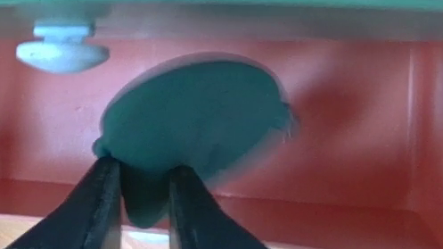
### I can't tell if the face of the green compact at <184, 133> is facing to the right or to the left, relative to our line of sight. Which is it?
Right.

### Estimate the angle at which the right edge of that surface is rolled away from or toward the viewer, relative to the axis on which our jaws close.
11° away.

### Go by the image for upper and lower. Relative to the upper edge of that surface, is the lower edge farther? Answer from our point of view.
Yes.

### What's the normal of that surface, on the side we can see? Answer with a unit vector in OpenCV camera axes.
[0.29, 0.21, -0.93]

